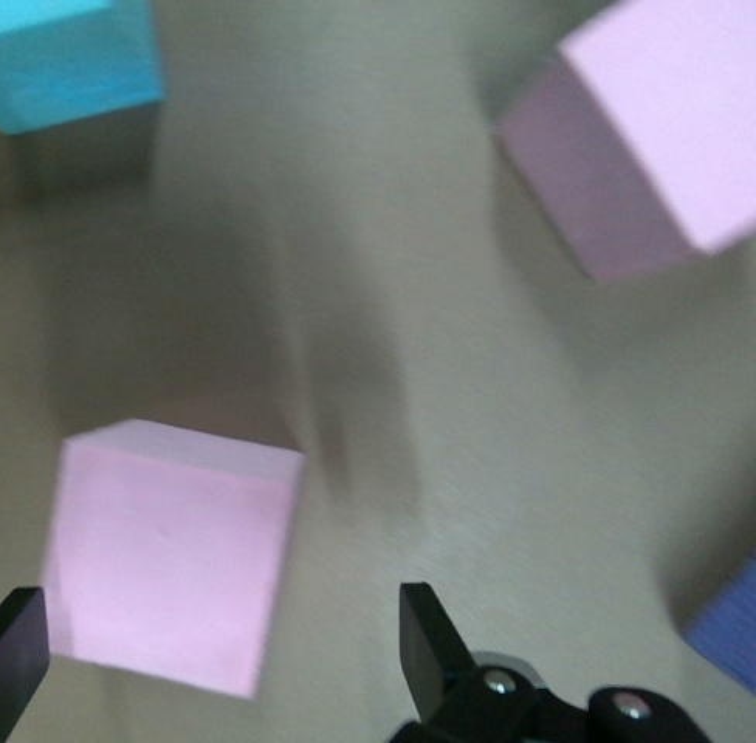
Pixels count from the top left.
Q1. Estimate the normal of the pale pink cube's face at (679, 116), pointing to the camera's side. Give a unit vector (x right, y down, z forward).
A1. (0.07, 0.03, -1.00)

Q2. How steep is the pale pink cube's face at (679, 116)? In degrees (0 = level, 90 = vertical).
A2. 2°

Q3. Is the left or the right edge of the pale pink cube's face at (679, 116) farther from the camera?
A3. Right

